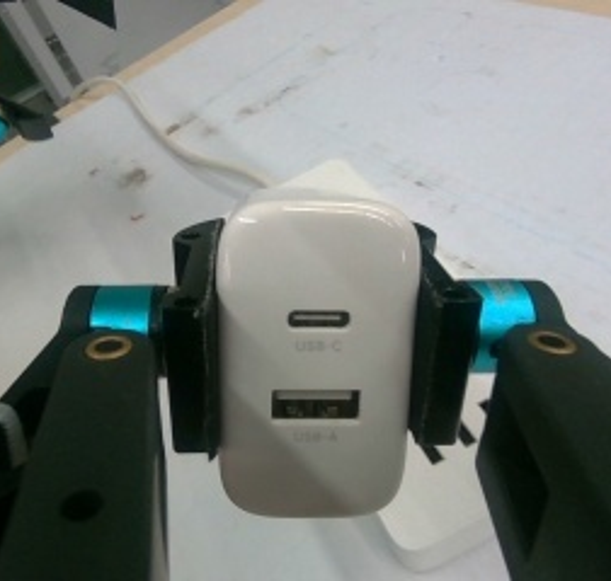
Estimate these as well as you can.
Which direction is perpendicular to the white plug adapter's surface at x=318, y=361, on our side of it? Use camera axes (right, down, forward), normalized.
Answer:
x=0.06, y=0.22, z=-0.97
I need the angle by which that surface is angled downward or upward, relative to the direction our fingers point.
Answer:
5 degrees upward.
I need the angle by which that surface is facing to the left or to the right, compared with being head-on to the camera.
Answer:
5 degrees to the right.
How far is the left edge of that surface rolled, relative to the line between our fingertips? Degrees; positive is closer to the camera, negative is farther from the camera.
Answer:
-2
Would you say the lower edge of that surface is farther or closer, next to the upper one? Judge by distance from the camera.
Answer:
Farther.
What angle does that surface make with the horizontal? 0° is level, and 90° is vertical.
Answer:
55 degrees.
